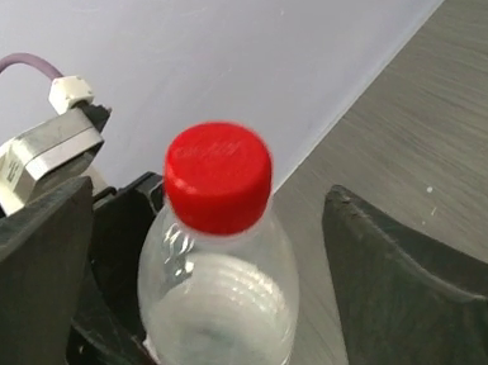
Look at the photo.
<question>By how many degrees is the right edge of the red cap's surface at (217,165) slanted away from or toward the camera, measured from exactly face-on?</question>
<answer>Toward by 5 degrees.</answer>
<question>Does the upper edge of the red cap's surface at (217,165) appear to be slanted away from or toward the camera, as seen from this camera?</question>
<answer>Away.</answer>
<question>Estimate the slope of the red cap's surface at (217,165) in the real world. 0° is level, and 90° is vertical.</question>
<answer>41 degrees.</answer>
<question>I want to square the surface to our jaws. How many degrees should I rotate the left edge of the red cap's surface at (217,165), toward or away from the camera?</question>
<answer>Turn it toward the camera by 4 degrees.</answer>
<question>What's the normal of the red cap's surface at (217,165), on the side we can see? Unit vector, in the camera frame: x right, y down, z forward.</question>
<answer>[-0.03, -0.57, -0.82]</answer>
